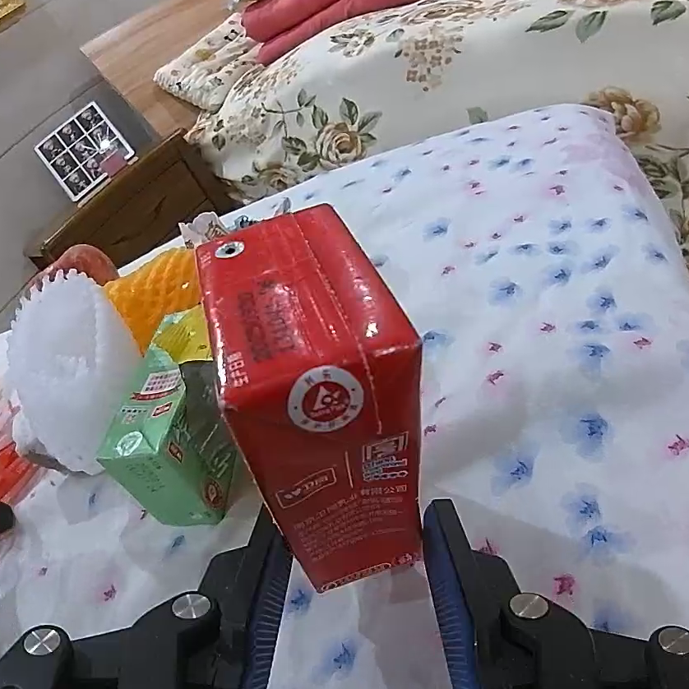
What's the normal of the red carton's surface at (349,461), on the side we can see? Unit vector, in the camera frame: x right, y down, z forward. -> [0.26, 0.62, -0.74]
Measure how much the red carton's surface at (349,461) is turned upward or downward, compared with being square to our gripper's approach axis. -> down by 30 degrees
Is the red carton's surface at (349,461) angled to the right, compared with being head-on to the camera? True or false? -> true
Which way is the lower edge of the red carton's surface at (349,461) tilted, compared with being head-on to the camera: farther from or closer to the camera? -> farther
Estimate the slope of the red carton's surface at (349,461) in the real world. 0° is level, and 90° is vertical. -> 85 degrees
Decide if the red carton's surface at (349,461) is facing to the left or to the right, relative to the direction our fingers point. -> right
